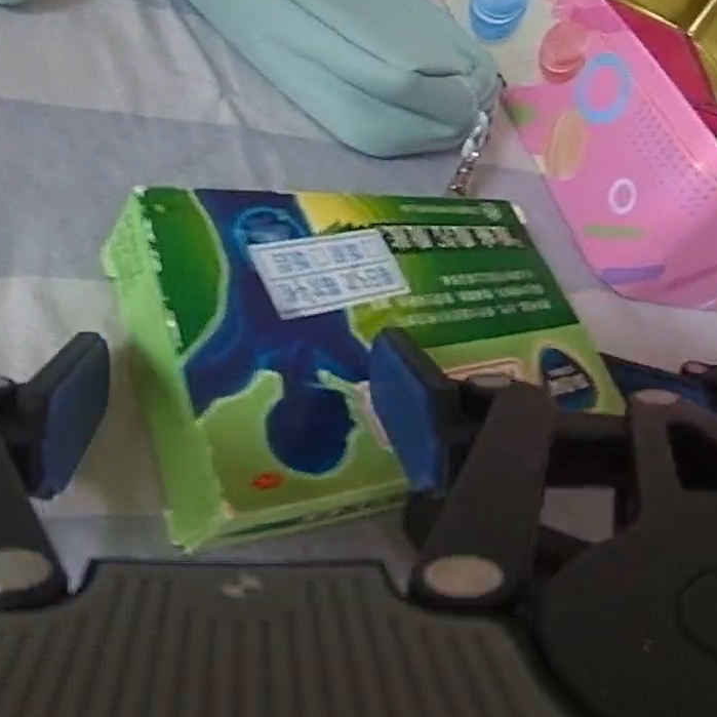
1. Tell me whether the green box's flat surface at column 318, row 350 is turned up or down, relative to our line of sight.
up
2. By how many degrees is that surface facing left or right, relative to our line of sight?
right by 30°
